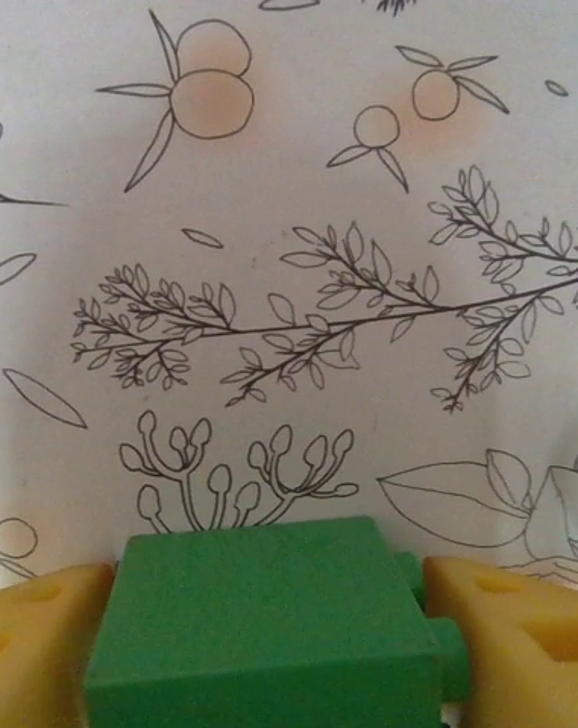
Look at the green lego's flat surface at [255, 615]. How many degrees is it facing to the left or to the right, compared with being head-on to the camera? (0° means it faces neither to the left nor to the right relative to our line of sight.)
4 degrees to the left.

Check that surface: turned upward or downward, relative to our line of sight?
Upward.

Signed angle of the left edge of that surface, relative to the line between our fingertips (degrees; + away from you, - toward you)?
2

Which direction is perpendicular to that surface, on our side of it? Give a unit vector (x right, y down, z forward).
[-0.03, -0.96, -0.28]

